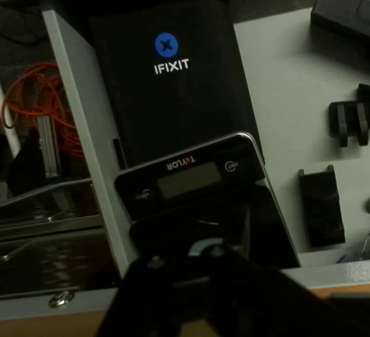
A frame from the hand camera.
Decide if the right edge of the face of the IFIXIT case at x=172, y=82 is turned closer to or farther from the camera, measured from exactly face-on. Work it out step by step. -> Normal (right, down, forward): (-0.31, 0.27, -0.91)
Result: Closer
